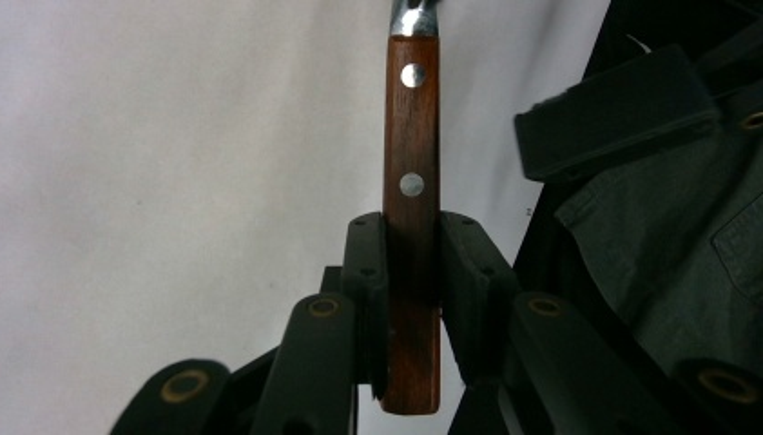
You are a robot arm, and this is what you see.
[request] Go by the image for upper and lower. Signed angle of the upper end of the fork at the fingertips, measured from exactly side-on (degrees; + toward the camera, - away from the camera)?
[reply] 3
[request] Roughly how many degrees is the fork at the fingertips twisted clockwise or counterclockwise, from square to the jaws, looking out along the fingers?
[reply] Counterclockwise by 1°.
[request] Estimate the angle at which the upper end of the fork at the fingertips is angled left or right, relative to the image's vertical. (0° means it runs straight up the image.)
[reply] Left by 1°.
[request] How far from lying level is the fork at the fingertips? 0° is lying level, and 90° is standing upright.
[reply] 1°.
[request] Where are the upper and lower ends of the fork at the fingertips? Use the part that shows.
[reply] (408,0) and (415,414)
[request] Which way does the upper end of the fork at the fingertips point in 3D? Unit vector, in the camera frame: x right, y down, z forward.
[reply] [-0.02, -1.00, -0.06]
